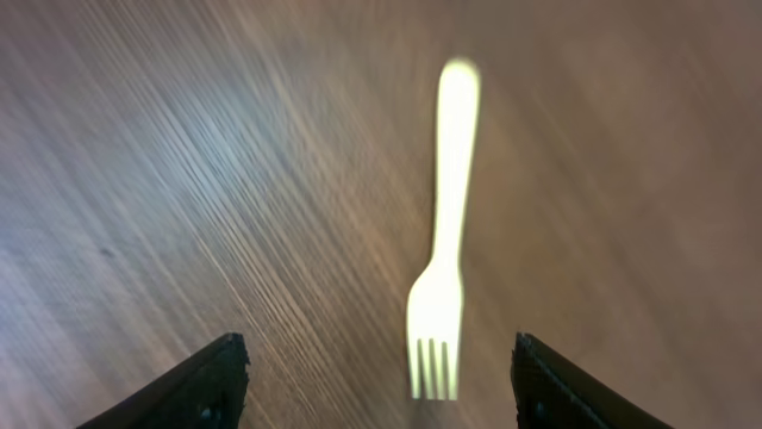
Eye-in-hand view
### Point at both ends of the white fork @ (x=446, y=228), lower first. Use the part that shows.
(x=429, y=399) and (x=463, y=59)

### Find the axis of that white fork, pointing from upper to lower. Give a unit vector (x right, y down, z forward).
[-0.14, 0.96, -0.23]

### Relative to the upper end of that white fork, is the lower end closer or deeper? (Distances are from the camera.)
closer

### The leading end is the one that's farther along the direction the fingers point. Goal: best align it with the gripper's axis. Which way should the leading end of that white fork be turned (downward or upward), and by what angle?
turn it downward by 50°

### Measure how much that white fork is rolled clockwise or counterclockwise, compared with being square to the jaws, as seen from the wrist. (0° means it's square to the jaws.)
clockwise by 9°

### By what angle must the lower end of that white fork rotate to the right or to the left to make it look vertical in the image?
turn it to the right by 6°

